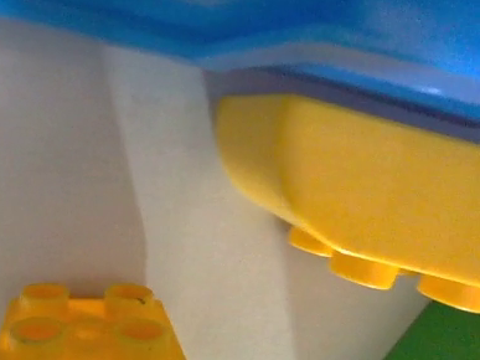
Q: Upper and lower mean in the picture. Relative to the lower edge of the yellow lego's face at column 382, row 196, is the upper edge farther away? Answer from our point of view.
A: No.
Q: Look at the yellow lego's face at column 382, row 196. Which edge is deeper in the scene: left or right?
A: The right edge.
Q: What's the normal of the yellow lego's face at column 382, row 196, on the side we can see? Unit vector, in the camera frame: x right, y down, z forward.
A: [0.31, 0.19, -0.93]
